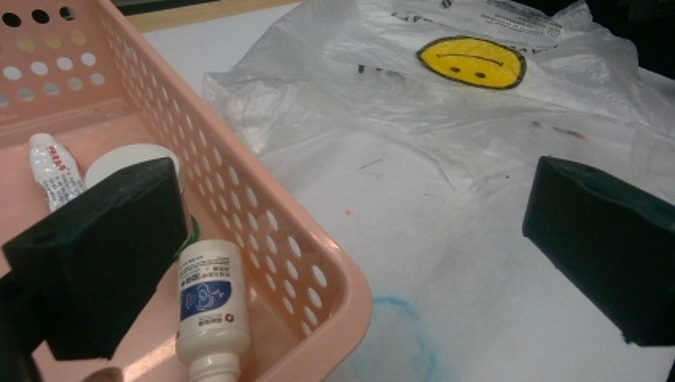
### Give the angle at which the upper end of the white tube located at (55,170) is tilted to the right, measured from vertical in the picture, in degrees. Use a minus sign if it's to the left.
-24

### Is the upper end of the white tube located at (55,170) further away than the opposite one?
Yes.

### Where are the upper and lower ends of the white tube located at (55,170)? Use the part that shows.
(39,133) and (71,205)

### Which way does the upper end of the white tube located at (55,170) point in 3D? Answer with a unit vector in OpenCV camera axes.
(-0.63, -0.64, 0.43)

